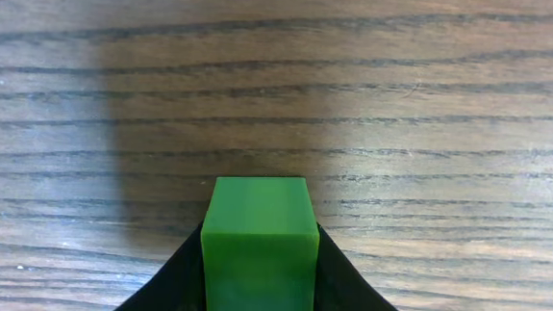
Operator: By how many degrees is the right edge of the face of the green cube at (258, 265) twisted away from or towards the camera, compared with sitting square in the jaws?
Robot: Away by 5 deg.
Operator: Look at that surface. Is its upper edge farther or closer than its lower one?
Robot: Closer.
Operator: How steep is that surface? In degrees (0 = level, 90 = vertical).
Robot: 1 deg.
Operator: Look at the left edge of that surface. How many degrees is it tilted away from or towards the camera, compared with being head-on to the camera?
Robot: 0 deg.
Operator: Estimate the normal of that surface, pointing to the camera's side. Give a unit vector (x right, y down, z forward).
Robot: (0.06, 0.34, -0.94)
